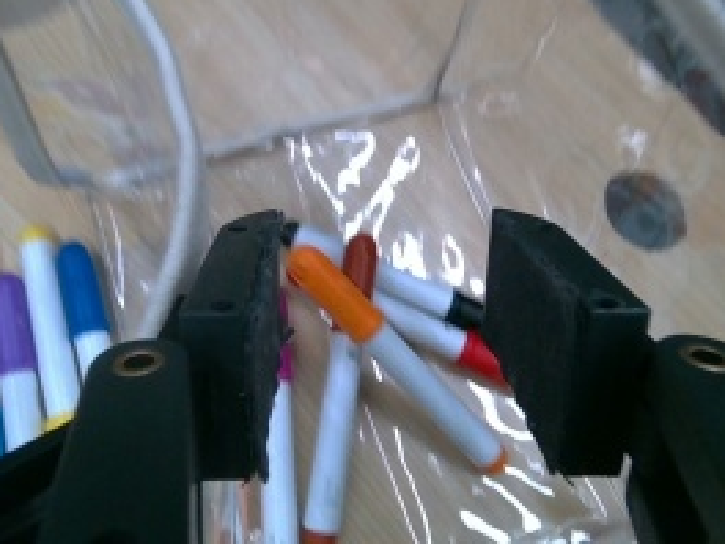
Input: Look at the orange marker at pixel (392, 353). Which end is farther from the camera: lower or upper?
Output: Lower
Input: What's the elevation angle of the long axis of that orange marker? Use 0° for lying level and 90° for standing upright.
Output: 17°
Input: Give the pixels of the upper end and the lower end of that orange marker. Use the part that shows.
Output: (292, 251) and (503, 466)
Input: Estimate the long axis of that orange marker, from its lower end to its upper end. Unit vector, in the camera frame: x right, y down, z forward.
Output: (-0.68, -0.70, -0.19)
